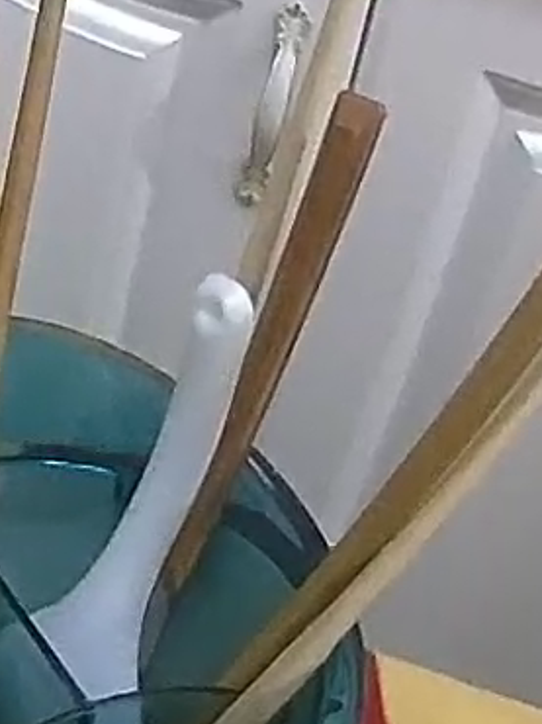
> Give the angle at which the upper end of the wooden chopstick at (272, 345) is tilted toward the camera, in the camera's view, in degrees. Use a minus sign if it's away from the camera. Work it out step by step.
Ends: upper (363, 95); lower (171, 593)
Axis, lower to upper (right, down, forward): x=0.36, y=-0.90, z=-0.23
Result: 13
